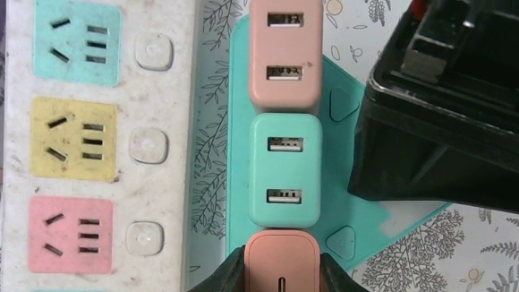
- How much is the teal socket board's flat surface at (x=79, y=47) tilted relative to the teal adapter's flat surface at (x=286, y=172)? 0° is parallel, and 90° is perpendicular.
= 12°
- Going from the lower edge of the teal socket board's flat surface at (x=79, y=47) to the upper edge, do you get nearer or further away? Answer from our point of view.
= Further away
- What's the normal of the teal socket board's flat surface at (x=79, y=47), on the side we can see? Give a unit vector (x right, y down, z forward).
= (0.11, -0.12, -0.99)
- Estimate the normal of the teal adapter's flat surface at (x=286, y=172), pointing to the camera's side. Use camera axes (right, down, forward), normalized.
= (-0.09, -0.13, -0.99)
